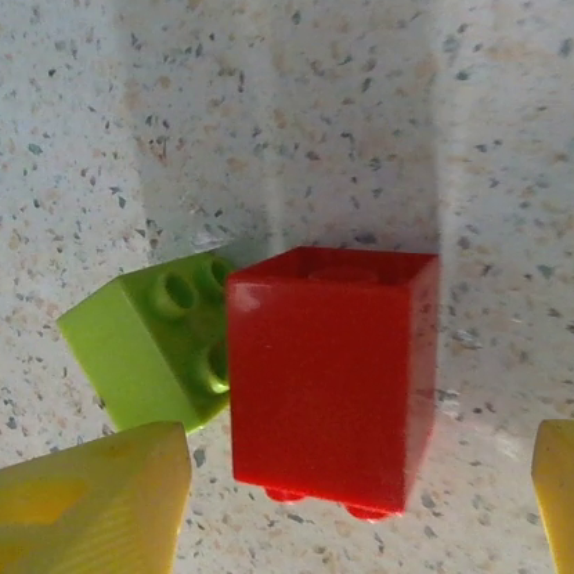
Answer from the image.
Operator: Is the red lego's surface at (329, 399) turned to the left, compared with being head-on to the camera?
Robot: Yep.
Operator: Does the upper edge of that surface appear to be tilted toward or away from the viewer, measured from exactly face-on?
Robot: Toward.
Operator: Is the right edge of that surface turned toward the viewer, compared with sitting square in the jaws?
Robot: Yep.
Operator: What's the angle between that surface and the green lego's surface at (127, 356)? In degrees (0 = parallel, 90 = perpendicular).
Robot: 1 degree.
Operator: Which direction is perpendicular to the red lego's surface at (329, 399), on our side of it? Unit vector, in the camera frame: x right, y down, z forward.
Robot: [-0.41, 0.21, -0.89]
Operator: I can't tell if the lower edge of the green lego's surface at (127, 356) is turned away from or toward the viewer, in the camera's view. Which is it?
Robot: Away.
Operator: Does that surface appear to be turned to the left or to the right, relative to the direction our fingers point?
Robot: Left.
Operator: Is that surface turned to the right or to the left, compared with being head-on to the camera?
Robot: Left.
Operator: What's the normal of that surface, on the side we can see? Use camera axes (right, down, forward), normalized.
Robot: [-0.41, 0.19, -0.89]
